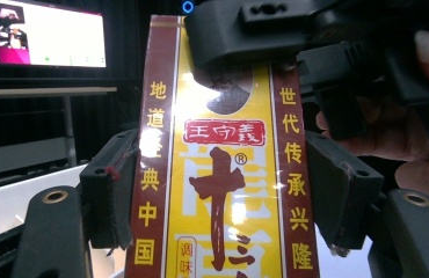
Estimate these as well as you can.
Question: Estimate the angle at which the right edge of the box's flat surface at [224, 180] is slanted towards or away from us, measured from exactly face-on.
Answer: away by 6 deg

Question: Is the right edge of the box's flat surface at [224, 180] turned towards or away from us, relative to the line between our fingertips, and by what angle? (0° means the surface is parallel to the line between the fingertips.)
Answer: towards by 1 deg

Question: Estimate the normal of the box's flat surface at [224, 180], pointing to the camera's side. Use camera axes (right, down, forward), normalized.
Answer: x=0.06, y=-0.28, z=-0.96

